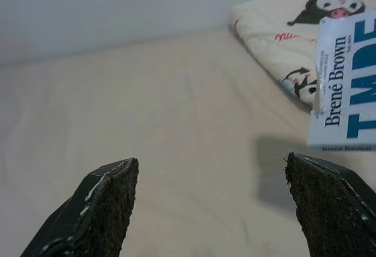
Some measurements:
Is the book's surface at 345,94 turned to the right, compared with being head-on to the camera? No
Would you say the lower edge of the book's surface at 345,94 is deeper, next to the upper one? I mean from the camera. No
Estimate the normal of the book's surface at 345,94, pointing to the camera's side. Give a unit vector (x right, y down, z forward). (-0.71, -0.20, -0.67)
